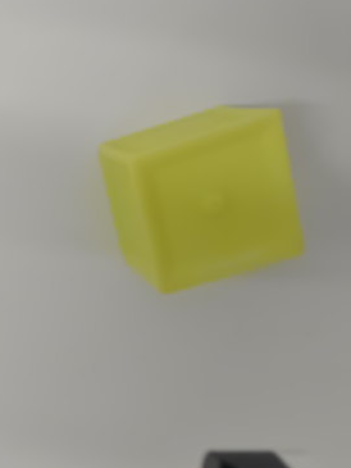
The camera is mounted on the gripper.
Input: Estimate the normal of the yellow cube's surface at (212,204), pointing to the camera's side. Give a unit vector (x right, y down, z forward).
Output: x=0.35, y=0.16, z=-0.92
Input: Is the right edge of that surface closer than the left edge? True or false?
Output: false
